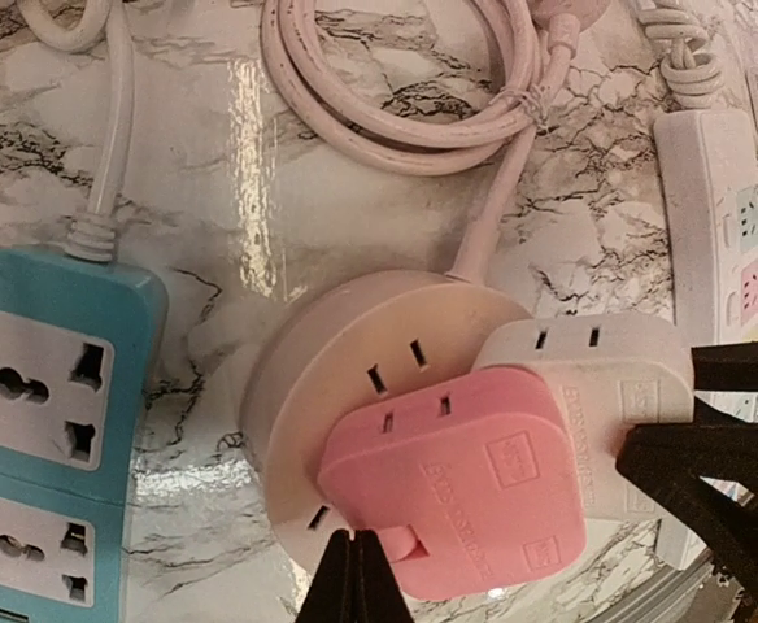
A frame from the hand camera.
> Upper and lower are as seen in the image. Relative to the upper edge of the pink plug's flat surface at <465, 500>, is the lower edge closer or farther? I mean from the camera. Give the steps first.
Normal (right, down, forward): x=-0.08, y=0.40, z=-0.91
Result: Farther.
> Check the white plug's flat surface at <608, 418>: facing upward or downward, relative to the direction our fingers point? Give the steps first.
Normal (right, down, forward): x=-0.45, y=0.56, z=-0.70
Fingers: x=-0.06, y=-0.40, z=0.92
Result: Down.
